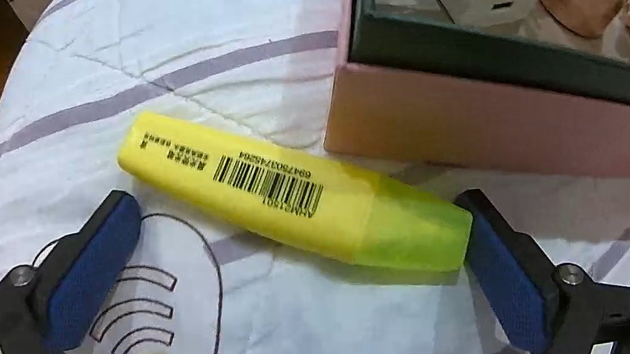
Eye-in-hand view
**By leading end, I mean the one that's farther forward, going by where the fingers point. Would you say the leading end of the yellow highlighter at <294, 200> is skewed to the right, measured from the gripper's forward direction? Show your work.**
Ends: left <126, 133>; right <467, 250>
Axis, right to left (right, down, forward): (-0.95, -0.32, 0.06)
Fingers: (-0.06, -0.49, 0.87)
Result: No.

